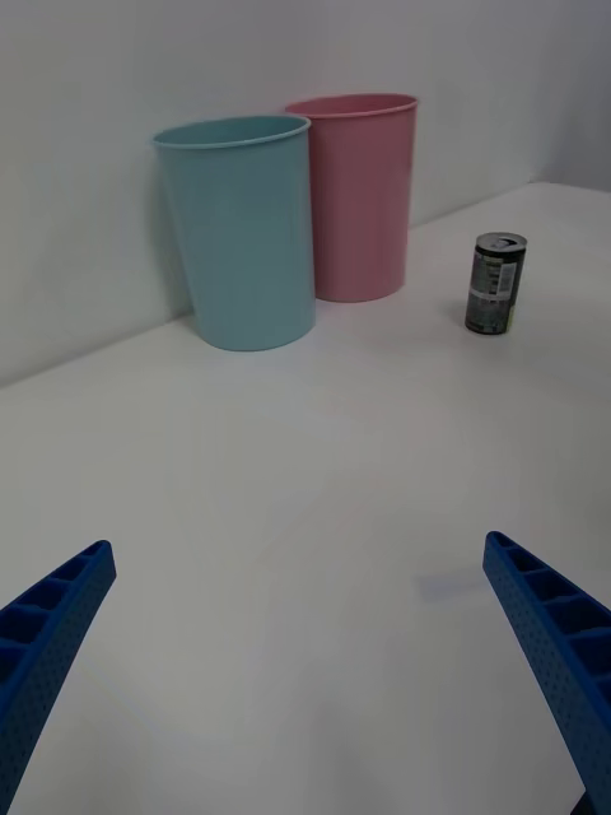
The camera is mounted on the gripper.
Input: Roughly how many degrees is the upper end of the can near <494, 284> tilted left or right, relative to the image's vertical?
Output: 10° right
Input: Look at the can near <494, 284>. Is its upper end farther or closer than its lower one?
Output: Closer
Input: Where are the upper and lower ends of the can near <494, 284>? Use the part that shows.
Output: <503, 232> and <485, 334>
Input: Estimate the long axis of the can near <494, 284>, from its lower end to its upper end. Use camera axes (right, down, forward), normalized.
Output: (0.00, -0.88, -0.48)
